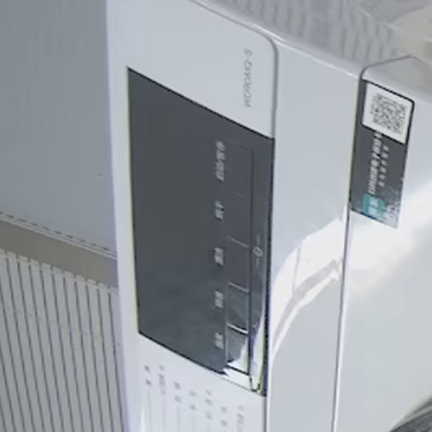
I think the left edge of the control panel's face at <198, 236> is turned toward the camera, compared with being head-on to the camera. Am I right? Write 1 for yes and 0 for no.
0

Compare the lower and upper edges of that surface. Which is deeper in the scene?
the lower edge

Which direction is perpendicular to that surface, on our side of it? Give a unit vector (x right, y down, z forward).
x=-0.64, y=0.26, z=-0.72

